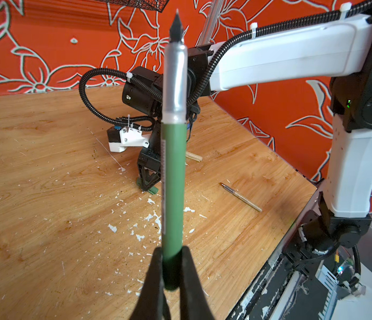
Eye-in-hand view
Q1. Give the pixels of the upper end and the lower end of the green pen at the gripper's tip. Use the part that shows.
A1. x=177, y=10 and x=172, y=289

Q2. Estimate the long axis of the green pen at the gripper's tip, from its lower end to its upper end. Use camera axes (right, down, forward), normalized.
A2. [0.03, -0.99, -0.16]

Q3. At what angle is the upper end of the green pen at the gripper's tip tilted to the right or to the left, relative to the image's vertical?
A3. 1° to the right.

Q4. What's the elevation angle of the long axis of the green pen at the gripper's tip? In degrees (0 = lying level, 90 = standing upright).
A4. 51°.

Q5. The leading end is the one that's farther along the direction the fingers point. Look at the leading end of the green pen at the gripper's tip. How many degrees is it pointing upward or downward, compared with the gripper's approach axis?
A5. 71° upward.

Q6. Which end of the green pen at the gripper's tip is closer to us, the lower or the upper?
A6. The upper end.

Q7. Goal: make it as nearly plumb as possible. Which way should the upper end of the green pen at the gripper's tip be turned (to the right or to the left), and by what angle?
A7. Turn it 25° to the right.

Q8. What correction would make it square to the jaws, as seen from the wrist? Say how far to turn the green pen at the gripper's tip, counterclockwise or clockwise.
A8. Turn it 1° counterclockwise.

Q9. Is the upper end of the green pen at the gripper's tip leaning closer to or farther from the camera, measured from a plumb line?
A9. Farther from the camera.

